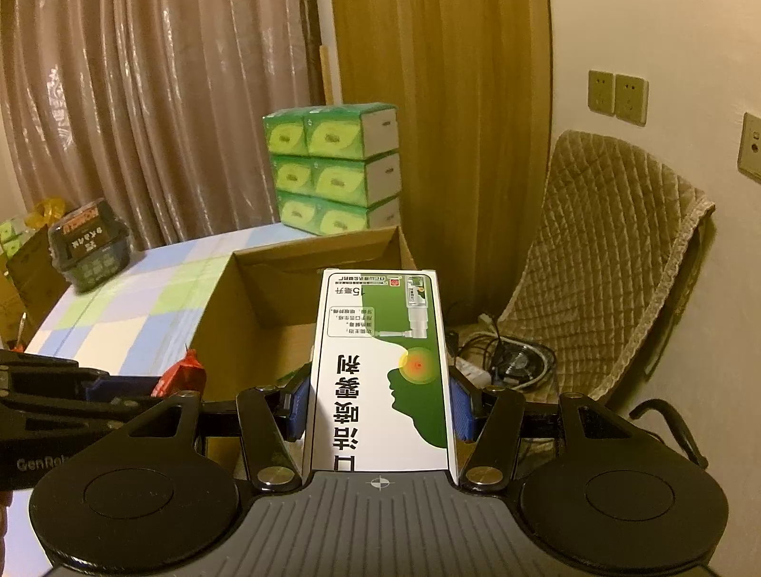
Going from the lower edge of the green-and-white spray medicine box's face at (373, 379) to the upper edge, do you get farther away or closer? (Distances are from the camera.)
Farther away
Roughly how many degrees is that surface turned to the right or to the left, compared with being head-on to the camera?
0°
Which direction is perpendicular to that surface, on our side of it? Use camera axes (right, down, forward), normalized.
(0.02, -0.64, -0.77)
